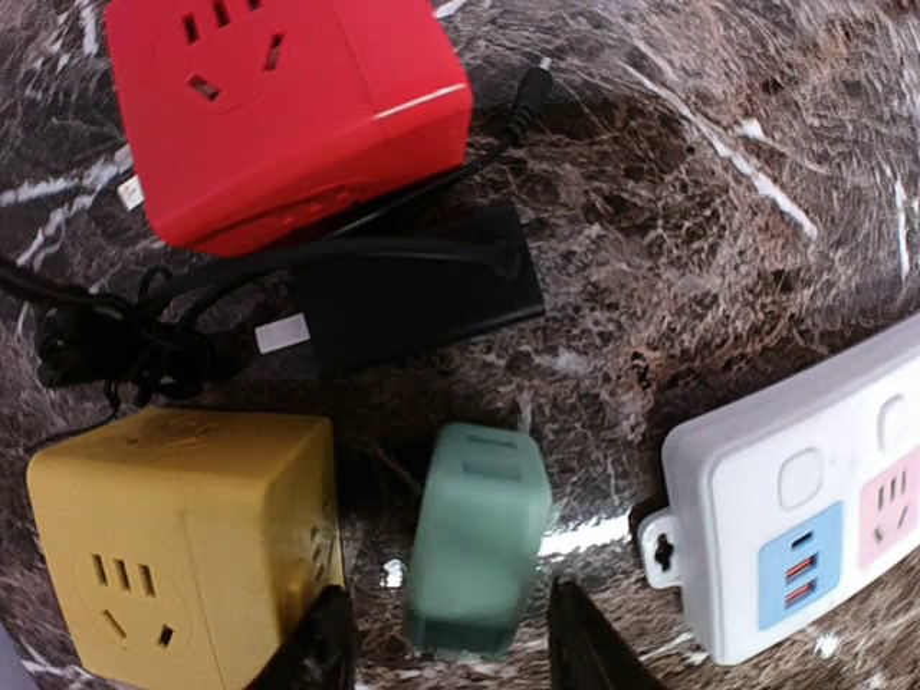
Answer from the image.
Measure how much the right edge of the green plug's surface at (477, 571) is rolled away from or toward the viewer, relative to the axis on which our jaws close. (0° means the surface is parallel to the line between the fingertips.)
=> away by 1 degree
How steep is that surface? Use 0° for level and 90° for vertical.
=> 4 degrees
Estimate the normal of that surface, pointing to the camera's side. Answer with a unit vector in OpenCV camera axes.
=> x=0.02, y=0.02, z=-1.00
